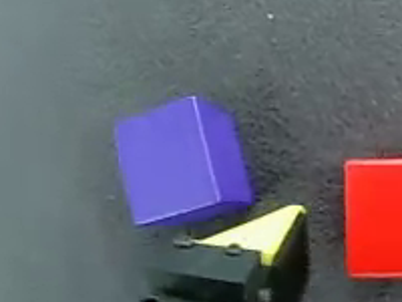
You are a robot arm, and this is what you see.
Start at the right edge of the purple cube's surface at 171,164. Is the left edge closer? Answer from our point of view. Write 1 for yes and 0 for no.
0
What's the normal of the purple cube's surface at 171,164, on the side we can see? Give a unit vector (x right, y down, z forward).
x=-0.43, y=-0.12, z=-0.89
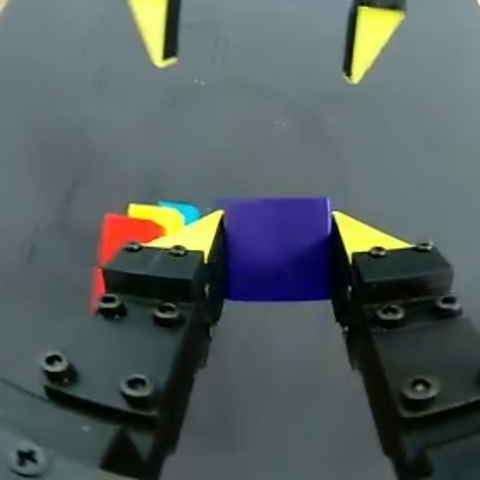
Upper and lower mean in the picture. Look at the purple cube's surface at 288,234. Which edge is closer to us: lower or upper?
The lower edge.
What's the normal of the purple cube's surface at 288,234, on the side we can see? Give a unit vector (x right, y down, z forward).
x=-0.09, y=-0.36, z=-0.93
